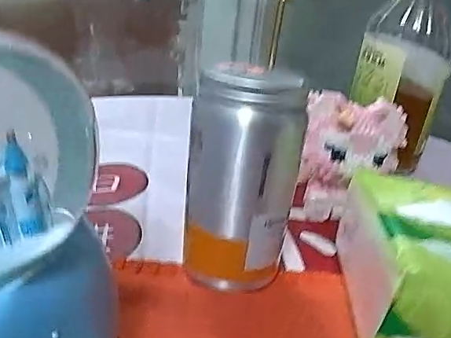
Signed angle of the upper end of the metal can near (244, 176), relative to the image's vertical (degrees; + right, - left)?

6

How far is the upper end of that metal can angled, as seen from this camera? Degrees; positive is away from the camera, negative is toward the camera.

-22

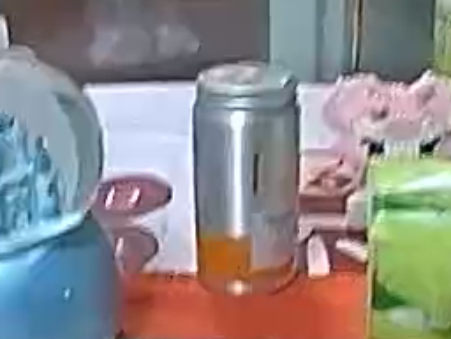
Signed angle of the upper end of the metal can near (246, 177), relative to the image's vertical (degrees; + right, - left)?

-1

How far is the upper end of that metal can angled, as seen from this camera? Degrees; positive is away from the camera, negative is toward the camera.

-18

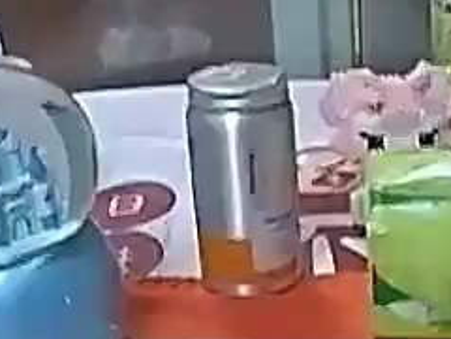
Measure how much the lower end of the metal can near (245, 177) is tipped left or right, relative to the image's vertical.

right by 5 degrees

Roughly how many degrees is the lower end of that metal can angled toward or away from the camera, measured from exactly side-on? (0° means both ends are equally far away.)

away by 18 degrees

